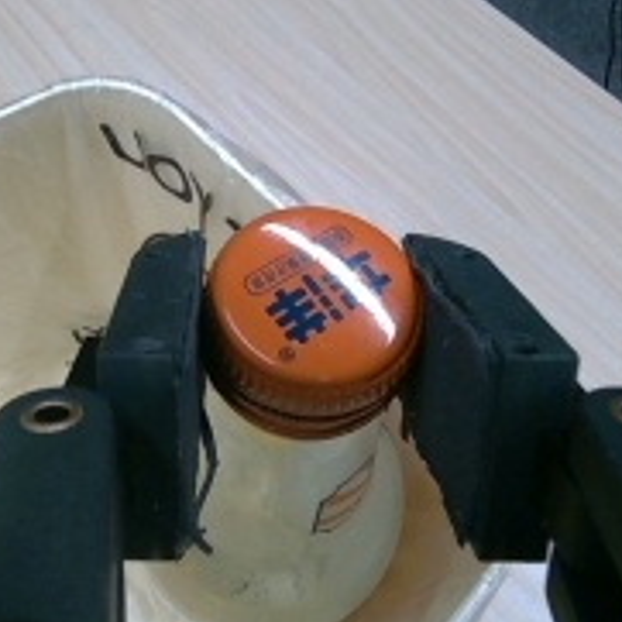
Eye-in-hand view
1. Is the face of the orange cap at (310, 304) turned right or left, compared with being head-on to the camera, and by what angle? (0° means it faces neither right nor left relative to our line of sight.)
right by 7 deg
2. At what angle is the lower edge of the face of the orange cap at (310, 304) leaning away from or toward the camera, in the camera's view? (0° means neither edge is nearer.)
toward by 30 deg
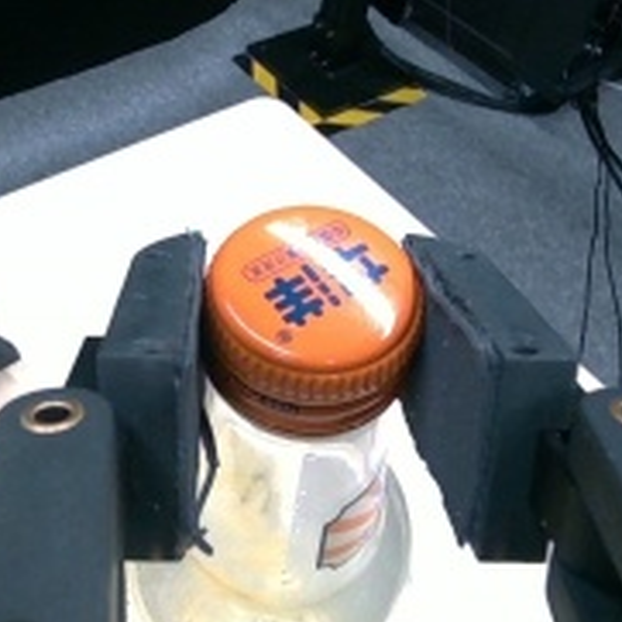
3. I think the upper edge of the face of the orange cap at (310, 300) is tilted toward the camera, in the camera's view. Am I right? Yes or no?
no
